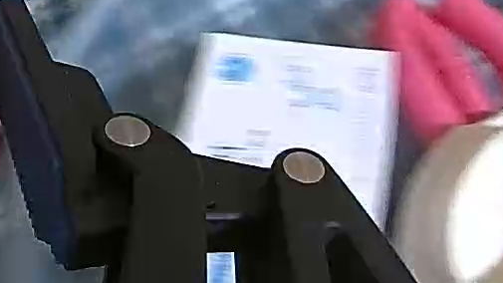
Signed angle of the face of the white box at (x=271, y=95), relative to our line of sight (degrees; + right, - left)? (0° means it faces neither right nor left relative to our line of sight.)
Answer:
7
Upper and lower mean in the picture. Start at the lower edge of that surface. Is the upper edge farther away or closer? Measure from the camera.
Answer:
farther away
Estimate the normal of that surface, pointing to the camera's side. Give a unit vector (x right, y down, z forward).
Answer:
(0.09, -0.47, -0.88)
